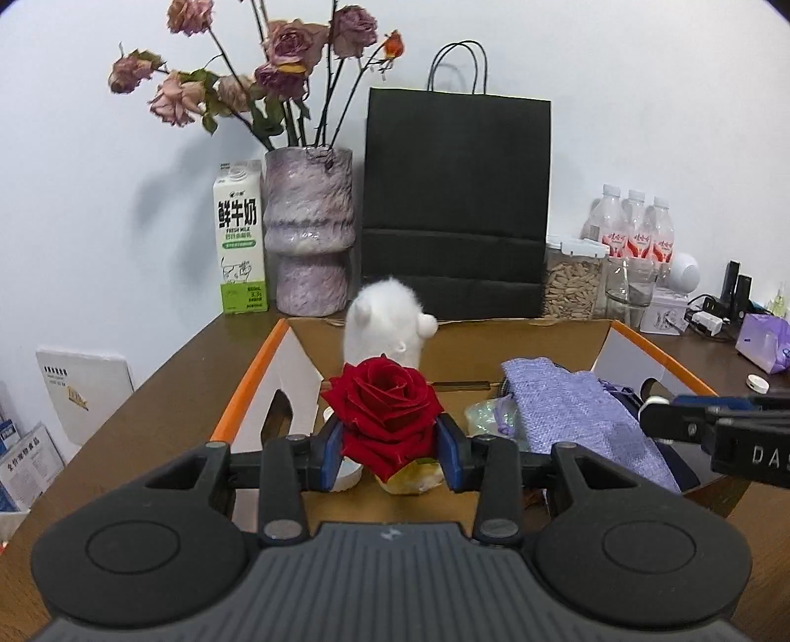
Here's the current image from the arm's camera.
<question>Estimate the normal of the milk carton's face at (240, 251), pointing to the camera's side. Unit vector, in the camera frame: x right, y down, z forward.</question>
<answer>[0.24, 0.32, -0.92]</answer>
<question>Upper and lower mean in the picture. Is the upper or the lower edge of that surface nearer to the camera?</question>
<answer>Upper.</answer>
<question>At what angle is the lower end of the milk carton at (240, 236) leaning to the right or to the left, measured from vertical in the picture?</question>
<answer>Right by 2°.</answer>
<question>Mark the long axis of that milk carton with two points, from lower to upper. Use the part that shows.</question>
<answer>(245, 312) and (239, 161)</answer>
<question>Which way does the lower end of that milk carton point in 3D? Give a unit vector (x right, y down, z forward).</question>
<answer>[-0.03, 0.95, 0.32]</answer>
